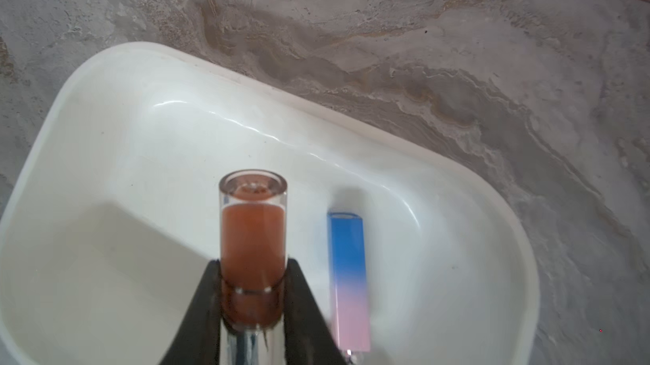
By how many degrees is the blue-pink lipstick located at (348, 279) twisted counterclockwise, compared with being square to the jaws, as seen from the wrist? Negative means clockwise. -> 2
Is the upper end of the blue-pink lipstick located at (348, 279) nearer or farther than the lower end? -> nearer
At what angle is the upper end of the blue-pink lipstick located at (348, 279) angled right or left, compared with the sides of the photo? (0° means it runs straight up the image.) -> 3 degrees left
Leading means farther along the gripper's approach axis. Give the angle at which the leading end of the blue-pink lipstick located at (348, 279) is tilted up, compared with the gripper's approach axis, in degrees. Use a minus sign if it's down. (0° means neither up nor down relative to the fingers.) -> 57
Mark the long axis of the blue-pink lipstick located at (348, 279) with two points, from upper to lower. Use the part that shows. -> (345, 212) and (352, 362)
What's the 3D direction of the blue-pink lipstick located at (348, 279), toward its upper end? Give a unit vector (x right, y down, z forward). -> [-0.02, -0.99, -0.10]
